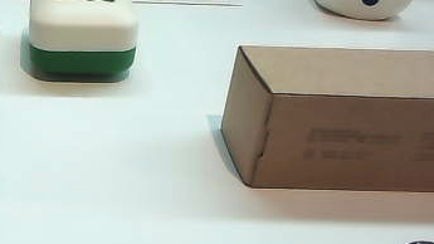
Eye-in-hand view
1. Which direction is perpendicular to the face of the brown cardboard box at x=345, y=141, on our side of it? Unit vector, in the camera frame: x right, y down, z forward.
(0.25, 0.52, -0.81)
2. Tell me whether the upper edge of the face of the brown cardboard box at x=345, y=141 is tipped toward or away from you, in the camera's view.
toward me
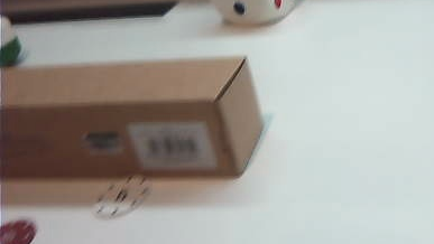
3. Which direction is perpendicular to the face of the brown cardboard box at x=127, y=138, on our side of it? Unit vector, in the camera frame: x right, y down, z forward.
(-0.36, 0.54, -0.76)
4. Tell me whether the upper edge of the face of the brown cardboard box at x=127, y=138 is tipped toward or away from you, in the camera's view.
toward me
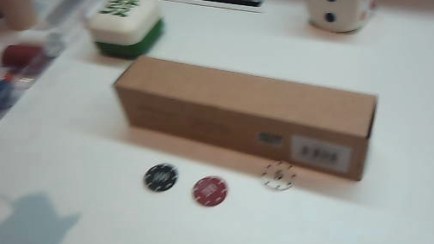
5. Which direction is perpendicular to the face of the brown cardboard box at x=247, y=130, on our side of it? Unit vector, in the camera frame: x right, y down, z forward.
(-0.40, 0.65, -0.64)
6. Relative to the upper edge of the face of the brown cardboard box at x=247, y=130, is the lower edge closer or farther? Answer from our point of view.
farther
